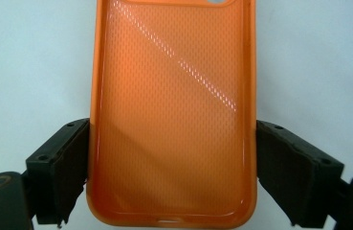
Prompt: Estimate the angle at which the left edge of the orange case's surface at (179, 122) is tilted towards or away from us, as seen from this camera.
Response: Towards by 7 degrees

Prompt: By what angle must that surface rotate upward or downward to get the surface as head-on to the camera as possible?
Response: Turn it down by 4 degrees

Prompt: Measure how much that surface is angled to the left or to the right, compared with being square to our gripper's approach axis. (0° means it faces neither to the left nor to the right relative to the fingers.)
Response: Left by 1 degree

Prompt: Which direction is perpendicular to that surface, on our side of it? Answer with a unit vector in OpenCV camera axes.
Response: [0.11, -0.10, -0.99]

